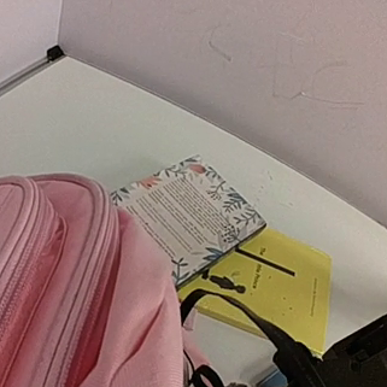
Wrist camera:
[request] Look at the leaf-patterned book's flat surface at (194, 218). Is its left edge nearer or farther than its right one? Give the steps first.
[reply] Normal (right, down, forward): (0.28, -0.64, -0.71)
Result: Nearer.
